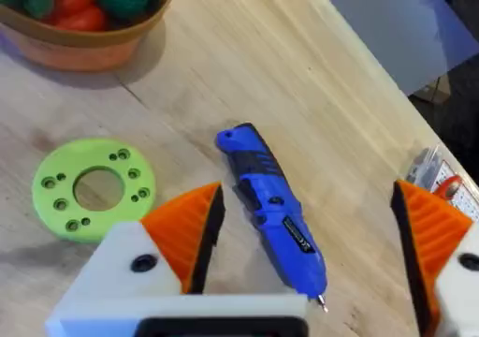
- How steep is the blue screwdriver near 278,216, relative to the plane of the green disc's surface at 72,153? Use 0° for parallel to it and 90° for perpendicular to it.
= 0°
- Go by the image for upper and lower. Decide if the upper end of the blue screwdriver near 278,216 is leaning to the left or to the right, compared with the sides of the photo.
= to the left
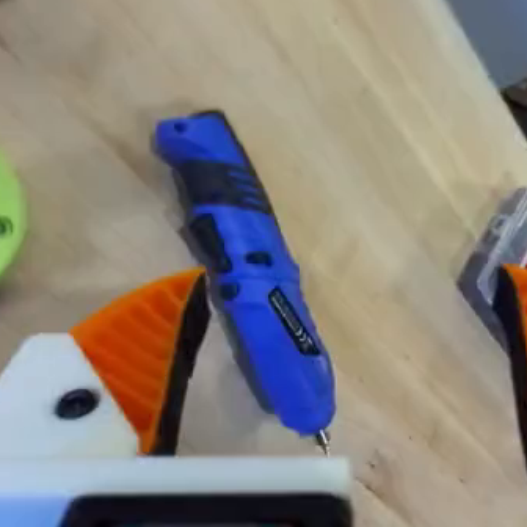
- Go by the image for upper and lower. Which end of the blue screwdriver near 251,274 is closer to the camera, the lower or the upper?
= the upper end
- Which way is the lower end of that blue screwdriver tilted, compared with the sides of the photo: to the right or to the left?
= to the right
